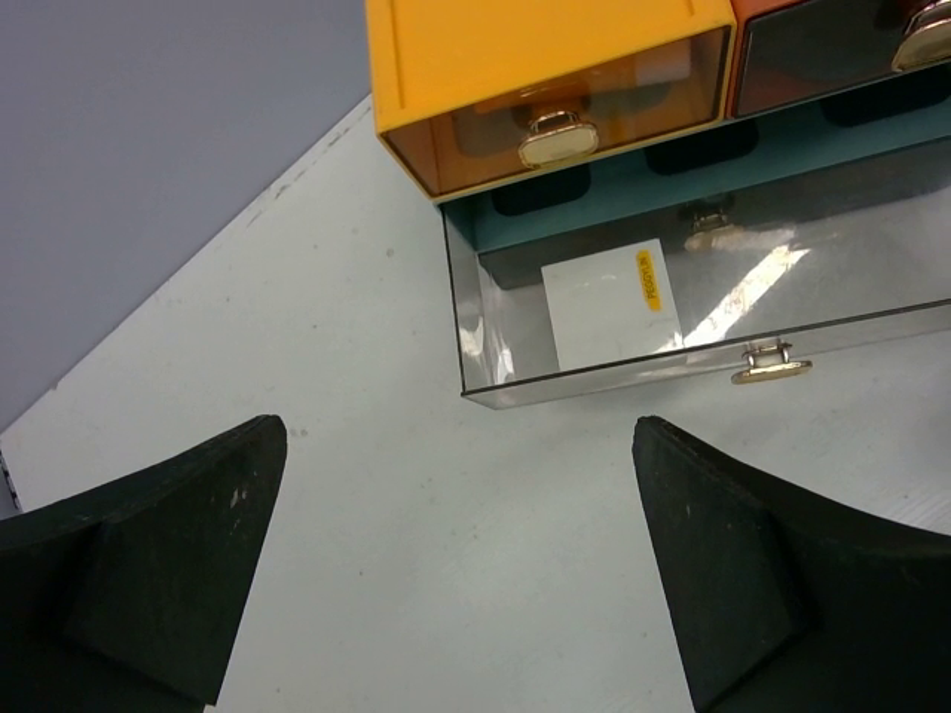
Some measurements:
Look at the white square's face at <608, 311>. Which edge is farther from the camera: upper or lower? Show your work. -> Normal (right, down, forward): x=-0.30, y=-0.23, z=-0.93
Result: upper
